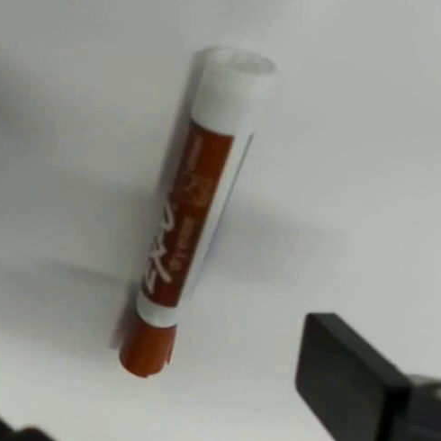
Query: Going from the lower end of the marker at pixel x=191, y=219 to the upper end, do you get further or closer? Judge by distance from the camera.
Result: closer
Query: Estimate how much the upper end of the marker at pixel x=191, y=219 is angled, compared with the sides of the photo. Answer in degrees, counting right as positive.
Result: 18
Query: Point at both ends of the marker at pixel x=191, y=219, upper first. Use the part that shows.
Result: x=247, y=51 and x=139, y=376
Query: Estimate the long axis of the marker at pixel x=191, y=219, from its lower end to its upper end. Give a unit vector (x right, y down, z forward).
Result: (0.28, -0.82, -0.49)
